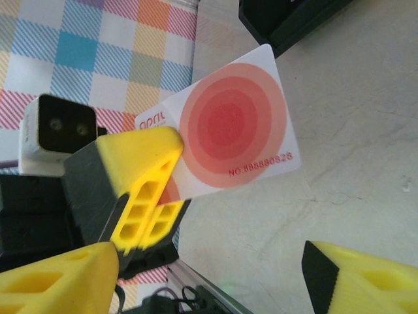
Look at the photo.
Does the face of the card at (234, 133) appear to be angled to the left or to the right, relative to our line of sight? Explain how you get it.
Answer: Normal (right, down, forward): (-0.58, -0.07, -0.81)
Result: Left.
